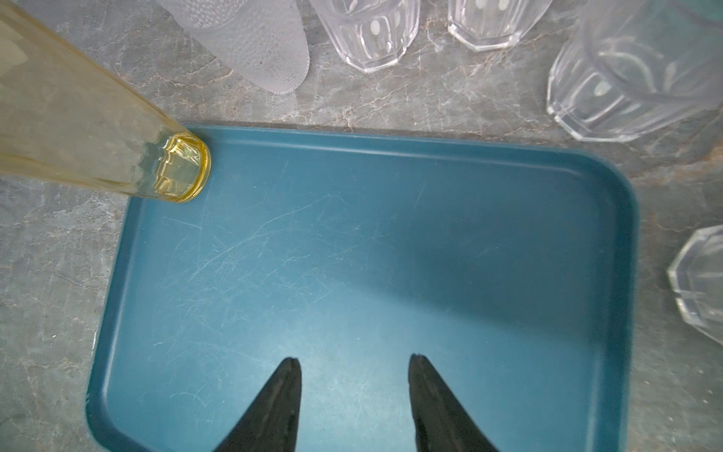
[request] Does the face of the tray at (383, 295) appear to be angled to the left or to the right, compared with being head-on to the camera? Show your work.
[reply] Normal (right, down, forward): [-0.22, -0.12, -0.97]
Result: left
